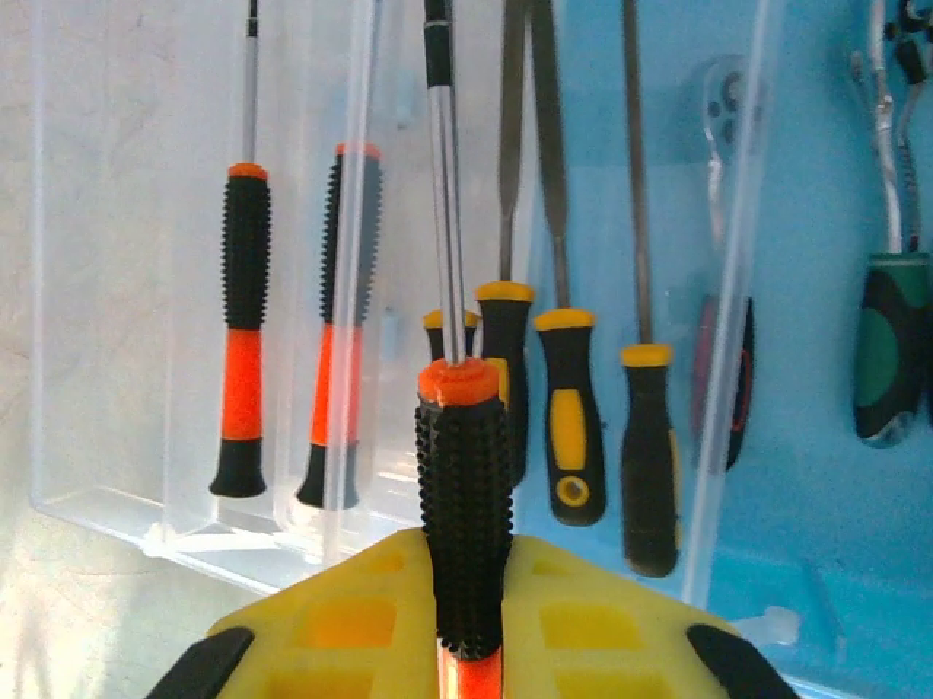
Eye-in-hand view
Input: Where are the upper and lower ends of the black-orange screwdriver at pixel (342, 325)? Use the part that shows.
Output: (359, 142) and (326, 506)
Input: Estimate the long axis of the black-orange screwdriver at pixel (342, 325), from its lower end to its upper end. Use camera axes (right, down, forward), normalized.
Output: [0.10, -0.99, -0.05]
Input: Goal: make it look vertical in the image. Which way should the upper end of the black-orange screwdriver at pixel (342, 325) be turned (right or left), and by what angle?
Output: Turn it 5 deg left.
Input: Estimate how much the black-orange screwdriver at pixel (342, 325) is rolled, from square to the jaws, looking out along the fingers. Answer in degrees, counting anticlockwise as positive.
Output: -7
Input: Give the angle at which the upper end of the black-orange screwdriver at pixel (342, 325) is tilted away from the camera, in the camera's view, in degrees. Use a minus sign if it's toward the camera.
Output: -2
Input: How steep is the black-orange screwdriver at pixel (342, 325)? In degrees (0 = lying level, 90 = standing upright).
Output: 3 deg.
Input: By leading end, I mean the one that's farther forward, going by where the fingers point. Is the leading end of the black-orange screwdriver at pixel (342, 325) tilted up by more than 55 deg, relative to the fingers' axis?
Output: Yes.
